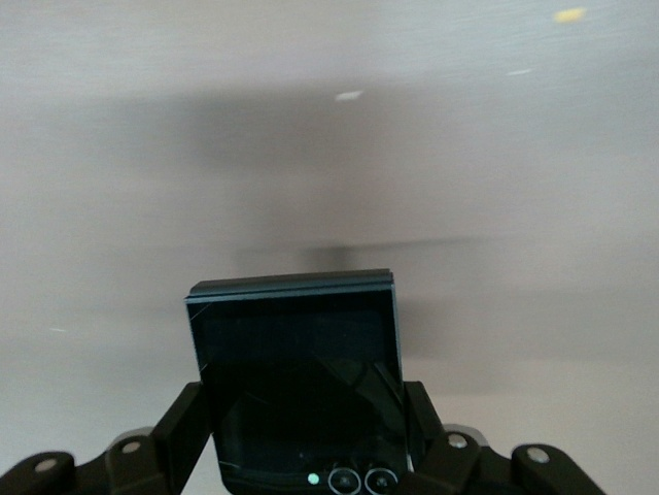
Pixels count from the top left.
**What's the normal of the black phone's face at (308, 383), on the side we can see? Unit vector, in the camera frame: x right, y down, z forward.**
x=-0.11, y=0.22, z=-0.97

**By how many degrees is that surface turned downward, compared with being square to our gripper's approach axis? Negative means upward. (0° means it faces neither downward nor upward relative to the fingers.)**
6

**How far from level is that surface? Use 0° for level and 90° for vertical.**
10 degrees

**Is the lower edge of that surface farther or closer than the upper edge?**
farther

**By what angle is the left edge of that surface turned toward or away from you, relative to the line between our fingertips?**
away by 6 degrees

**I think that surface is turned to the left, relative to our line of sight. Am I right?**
yes

